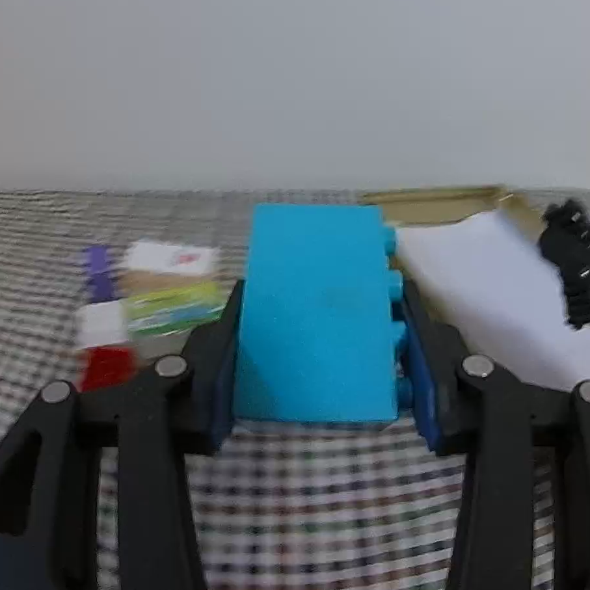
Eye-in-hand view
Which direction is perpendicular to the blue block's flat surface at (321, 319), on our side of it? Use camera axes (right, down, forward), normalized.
(-0.06, -0.48, -0.88)
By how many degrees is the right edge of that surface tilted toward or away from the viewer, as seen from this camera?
1 degree toward
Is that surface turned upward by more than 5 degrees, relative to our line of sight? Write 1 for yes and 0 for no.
1
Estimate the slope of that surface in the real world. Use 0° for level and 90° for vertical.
20 degrees
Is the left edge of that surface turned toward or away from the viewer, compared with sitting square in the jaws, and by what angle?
1 degree away
